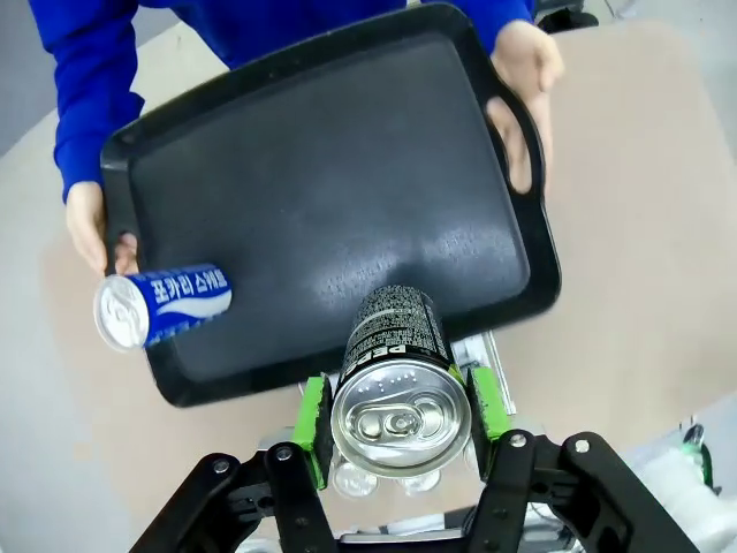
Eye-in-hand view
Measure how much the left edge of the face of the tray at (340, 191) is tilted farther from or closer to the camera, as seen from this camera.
farther from the camera by 11°
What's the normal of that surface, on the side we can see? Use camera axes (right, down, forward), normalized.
x=-0.12, y=0.11, z=-0.99
